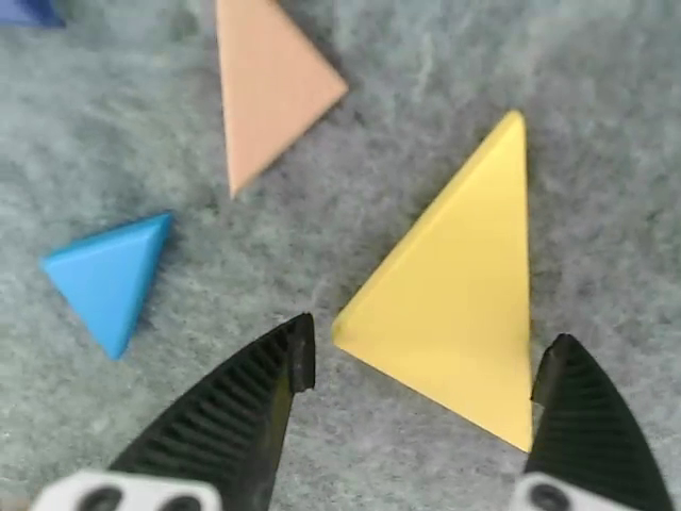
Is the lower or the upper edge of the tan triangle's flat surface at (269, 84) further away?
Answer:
lower
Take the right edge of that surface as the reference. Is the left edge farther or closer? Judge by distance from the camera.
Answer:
farther
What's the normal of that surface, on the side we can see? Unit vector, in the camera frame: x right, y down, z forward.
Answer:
[-0.13, 0.47, -0.87]
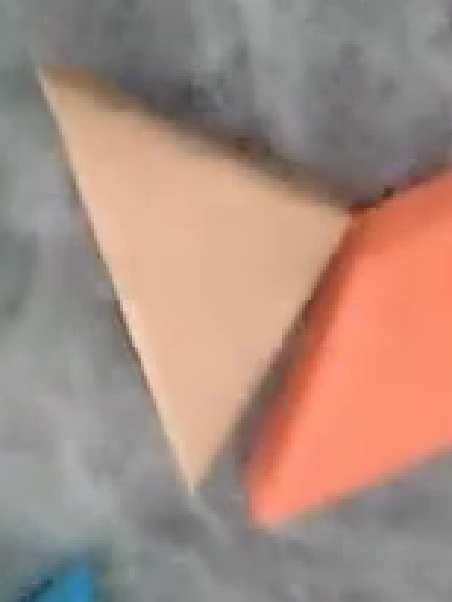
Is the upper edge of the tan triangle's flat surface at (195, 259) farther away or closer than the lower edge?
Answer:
closer
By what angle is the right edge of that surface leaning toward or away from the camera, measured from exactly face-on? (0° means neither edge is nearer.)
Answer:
away by 1 deg
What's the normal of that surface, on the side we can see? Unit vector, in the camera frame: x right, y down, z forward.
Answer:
[0.03, 0.51, -0.86]
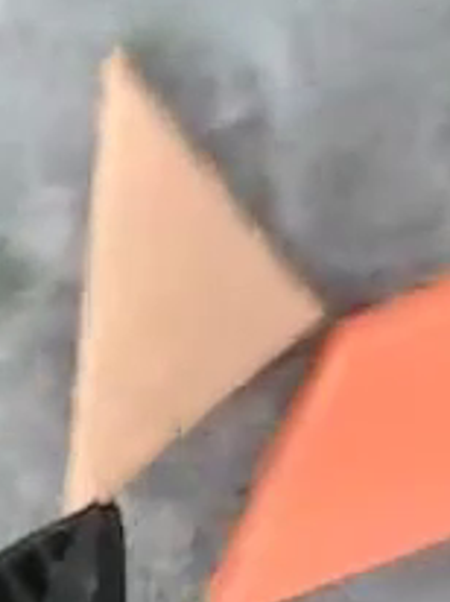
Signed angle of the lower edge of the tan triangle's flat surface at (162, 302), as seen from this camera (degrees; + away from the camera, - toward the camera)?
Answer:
12
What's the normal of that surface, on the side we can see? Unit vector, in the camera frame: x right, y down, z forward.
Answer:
[0.01, 0.21, -0.98]
